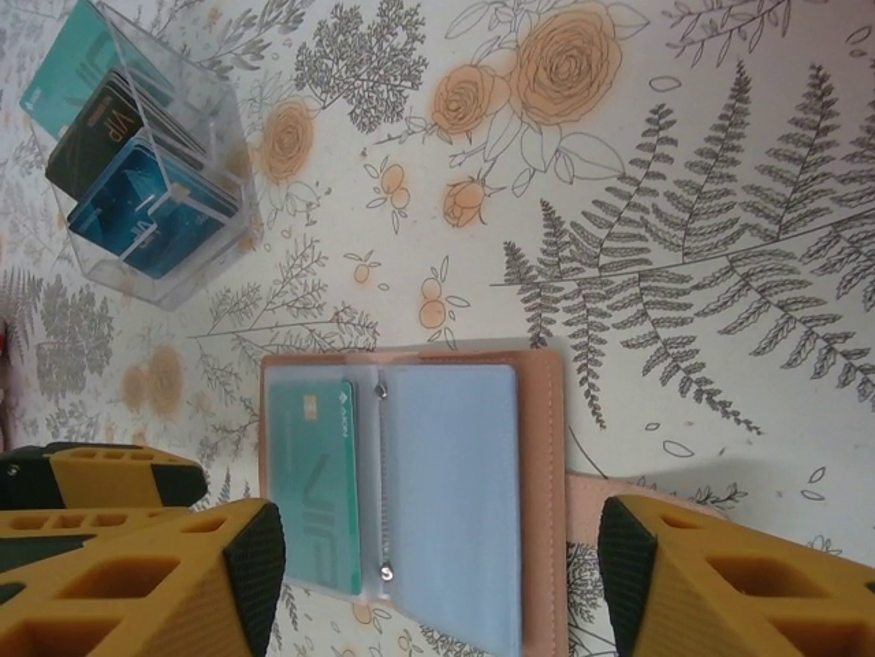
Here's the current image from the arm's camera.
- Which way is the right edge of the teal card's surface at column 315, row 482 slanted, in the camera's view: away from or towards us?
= towards
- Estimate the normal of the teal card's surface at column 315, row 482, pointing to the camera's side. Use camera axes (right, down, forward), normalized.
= x=-0.58, y=-0.02, z=-0.82
